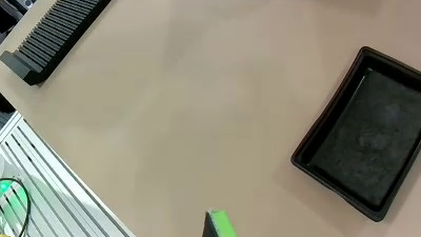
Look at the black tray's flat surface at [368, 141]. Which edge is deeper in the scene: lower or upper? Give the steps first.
Normal (right, down, forward): x=-0.35, y=-0.49, z=-0.80
Result: The upper edge.
